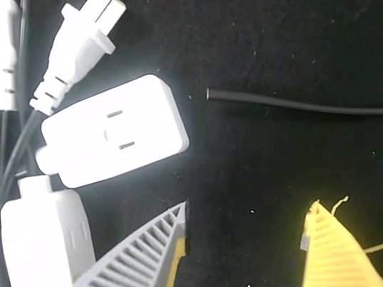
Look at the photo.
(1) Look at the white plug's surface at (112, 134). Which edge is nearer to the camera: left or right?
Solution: Right
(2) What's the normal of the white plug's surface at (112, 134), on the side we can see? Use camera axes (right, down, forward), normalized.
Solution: x=-0.11, y=-0.02, z=-0.99
